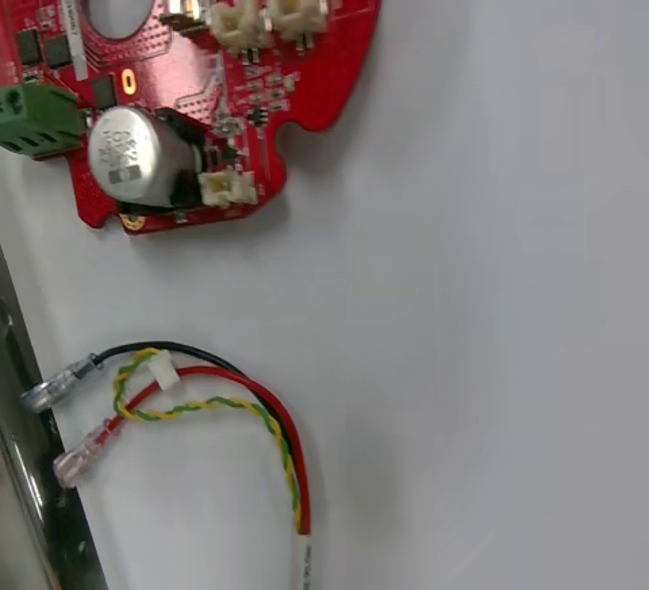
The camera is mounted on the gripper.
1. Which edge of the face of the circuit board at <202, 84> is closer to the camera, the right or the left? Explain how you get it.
Normal (right, down, forward): [-0.30, 0.04, -0.95]
Result: The right edge
